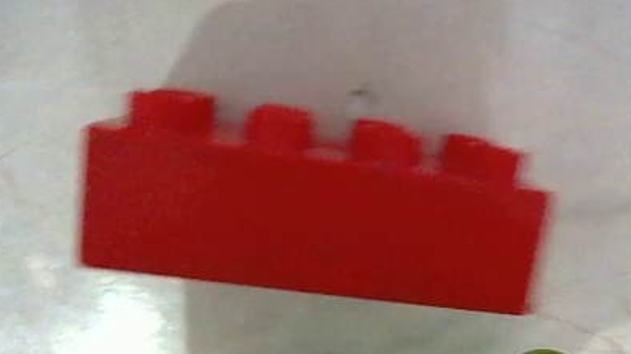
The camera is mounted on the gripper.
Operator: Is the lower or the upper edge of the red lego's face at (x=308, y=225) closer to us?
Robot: upper
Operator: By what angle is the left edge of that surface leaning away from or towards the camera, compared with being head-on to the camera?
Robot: 0 deg
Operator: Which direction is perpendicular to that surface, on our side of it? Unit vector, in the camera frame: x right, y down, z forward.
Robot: (0.01, 0.16, -0.99)
